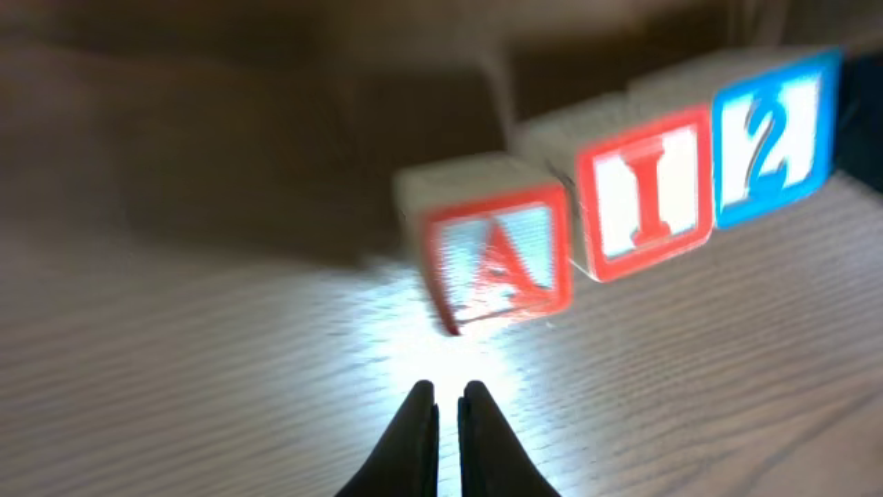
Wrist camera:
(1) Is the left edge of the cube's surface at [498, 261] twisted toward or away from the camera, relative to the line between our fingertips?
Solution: toward the camera
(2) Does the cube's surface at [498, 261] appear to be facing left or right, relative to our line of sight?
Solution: right
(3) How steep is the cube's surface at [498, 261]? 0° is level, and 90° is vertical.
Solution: 2°
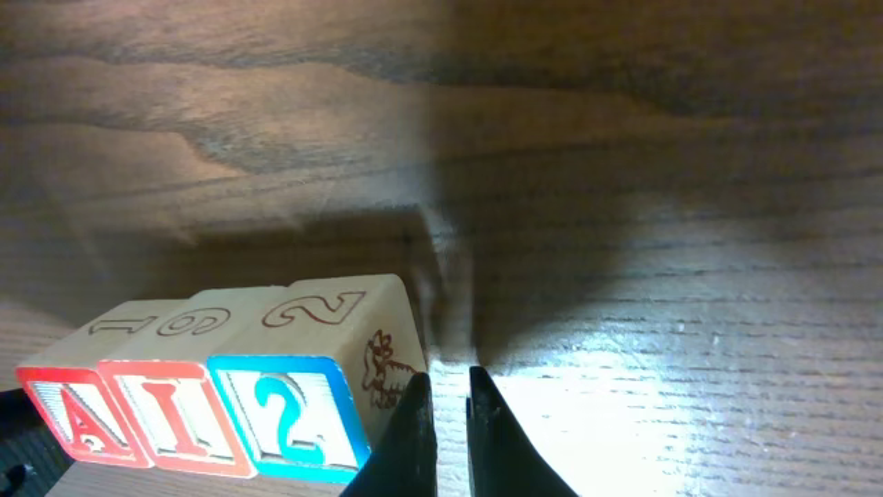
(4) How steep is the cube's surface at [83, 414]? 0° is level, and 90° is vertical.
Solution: 1°
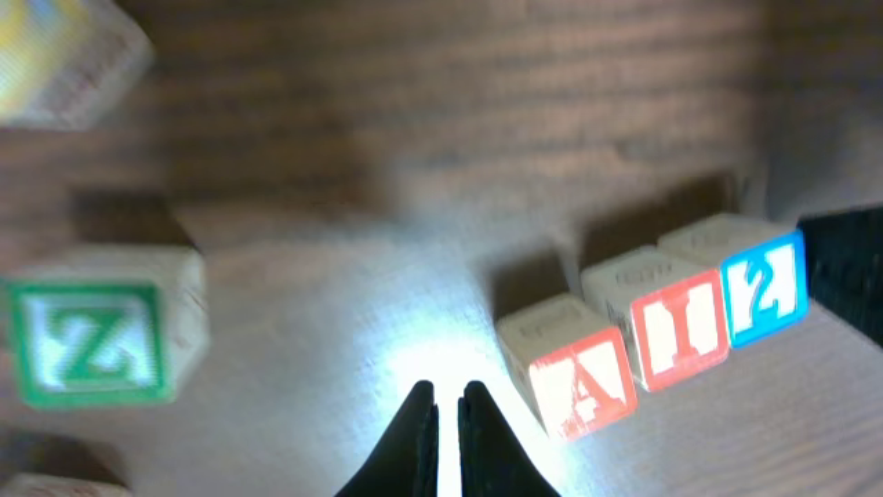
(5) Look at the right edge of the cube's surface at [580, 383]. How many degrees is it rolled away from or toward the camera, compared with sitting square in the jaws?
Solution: away from the camera by 12°
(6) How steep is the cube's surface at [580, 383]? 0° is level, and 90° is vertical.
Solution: 1°
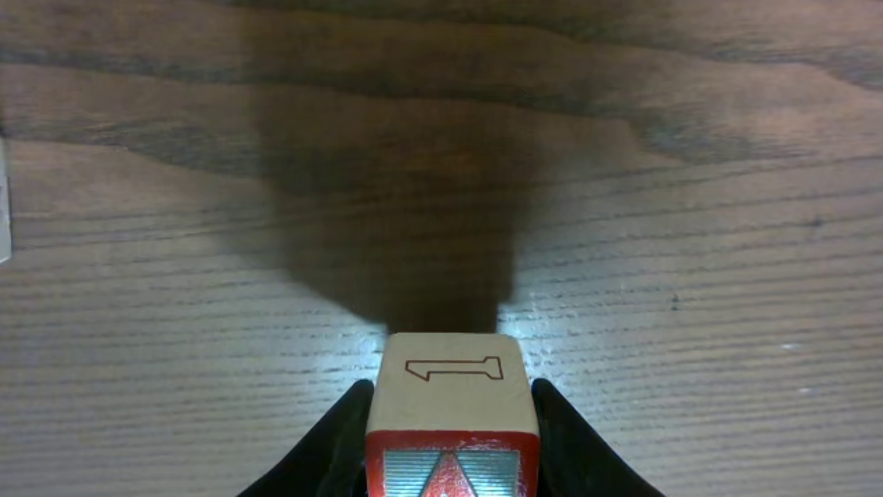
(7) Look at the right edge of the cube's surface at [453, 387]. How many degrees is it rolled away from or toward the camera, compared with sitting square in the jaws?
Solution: away from the camera by 1°
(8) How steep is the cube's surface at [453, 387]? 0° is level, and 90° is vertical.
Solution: 89°
